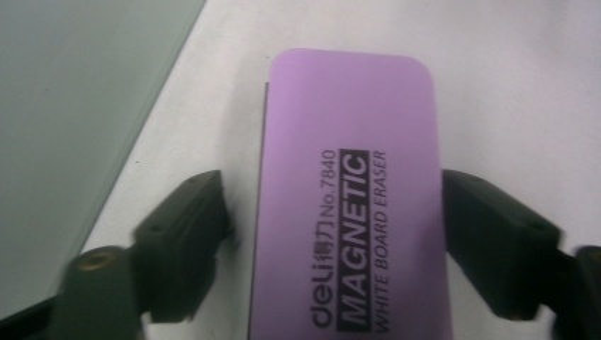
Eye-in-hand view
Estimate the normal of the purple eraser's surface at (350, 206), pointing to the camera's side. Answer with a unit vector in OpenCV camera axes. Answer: (0.08, -0.26, -0.96)
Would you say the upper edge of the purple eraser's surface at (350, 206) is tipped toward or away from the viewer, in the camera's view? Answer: Away from the viewer.
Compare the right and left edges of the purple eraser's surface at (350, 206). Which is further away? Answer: The right edge.
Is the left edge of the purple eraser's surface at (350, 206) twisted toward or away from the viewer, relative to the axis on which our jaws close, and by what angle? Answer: 5° toward the viewer.
